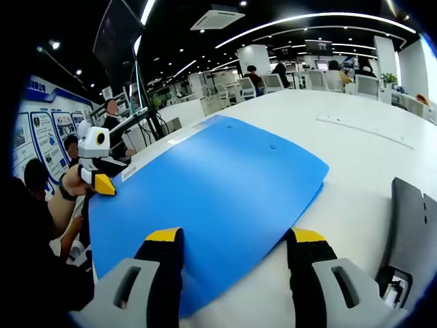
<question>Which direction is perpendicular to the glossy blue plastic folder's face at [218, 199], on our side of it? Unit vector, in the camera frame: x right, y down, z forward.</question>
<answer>(-0.19, -0.70, -0.69)</answer>
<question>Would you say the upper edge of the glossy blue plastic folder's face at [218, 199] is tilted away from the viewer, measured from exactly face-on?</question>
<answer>yes</answer>
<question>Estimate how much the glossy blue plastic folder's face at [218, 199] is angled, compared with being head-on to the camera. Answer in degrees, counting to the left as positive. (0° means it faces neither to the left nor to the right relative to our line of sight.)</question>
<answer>14</answer>
